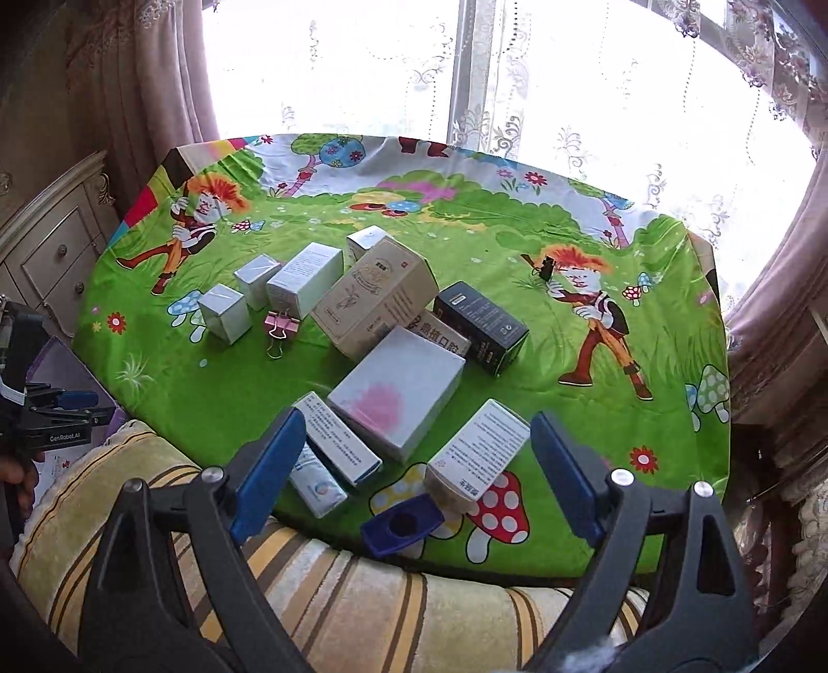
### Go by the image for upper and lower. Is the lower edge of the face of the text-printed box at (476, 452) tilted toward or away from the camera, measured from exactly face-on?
toward the camera

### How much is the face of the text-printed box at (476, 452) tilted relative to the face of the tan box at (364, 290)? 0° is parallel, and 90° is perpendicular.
26°

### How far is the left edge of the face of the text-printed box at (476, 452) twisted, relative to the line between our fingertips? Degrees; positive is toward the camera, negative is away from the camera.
2

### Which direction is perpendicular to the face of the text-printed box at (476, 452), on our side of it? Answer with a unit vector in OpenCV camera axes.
x=0.02, y=-0.67, z=-0.74

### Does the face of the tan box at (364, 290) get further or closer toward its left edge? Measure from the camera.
further

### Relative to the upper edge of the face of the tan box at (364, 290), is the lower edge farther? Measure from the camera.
no

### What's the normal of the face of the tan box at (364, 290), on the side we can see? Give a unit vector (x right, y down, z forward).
x=-0.29, y=-0.38, z=-0.88

